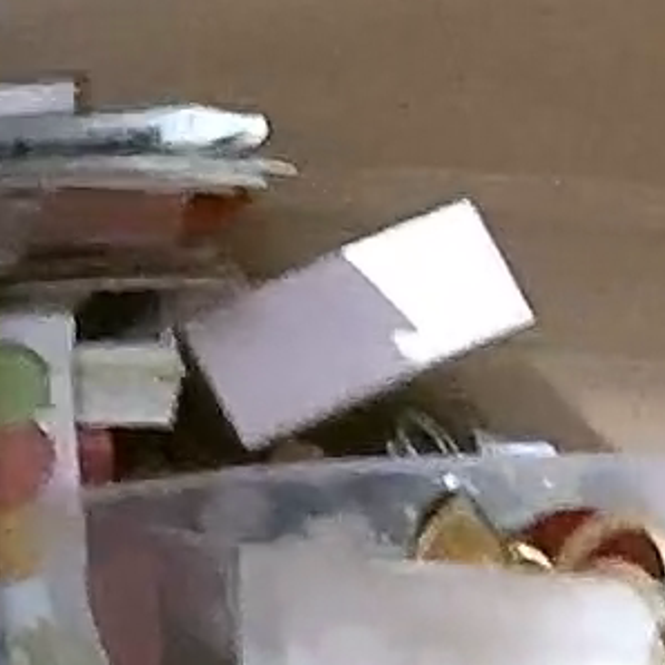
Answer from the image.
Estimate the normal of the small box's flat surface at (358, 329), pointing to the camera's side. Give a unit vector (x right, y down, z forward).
[0.13, -0.14, -0.98]
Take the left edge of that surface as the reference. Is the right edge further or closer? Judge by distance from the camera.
further
